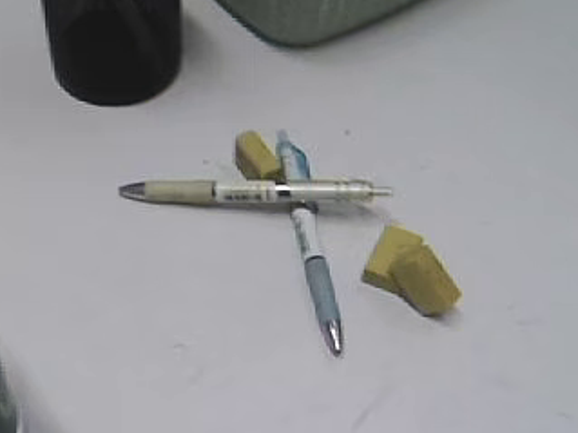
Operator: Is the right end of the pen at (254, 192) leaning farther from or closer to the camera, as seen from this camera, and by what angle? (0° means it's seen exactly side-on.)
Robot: 8° closer to the camera.
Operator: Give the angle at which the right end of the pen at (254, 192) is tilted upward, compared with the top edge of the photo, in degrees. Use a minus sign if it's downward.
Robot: 1
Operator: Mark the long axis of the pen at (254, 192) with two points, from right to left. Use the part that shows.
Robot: (390, 190) and (120, 193)
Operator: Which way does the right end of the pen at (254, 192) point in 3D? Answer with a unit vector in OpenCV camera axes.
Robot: (0.99, 0.00, -0.10)
